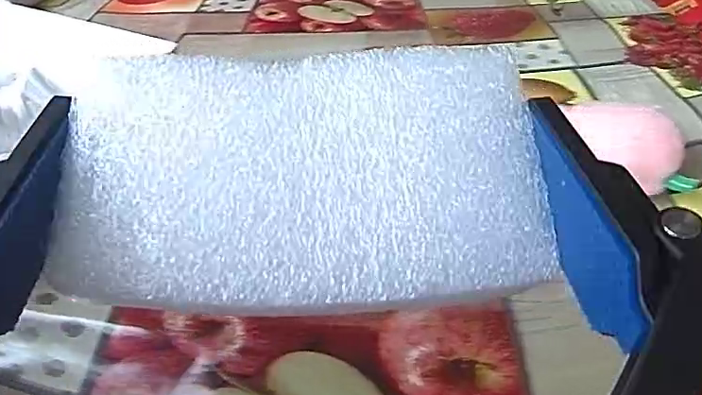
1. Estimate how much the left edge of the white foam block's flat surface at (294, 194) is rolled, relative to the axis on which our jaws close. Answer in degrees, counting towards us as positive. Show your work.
Normal (right, down, forward): (0.08, -0.20, -0.98)
Line between the fingertips: (1.00, -0.02, 0.09)
Result: 0
